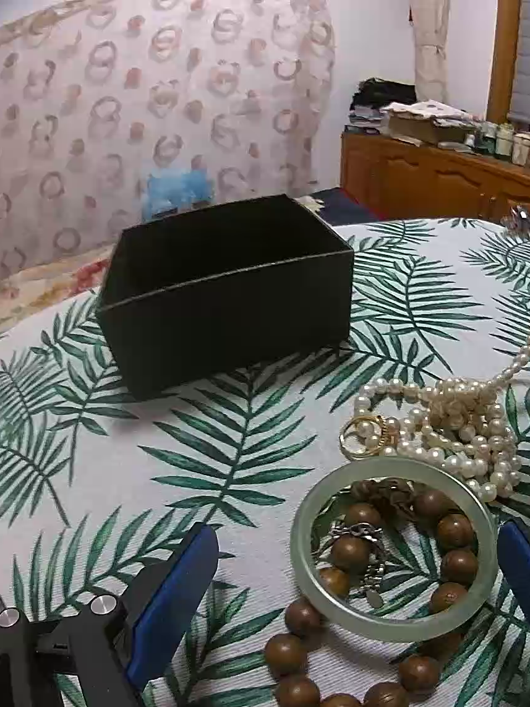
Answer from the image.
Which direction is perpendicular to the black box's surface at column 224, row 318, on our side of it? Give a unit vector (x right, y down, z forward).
x=0.25, y=0.59, z=-0.76
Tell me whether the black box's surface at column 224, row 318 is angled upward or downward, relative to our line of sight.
downward
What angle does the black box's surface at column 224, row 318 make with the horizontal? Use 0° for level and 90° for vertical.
89 degrees
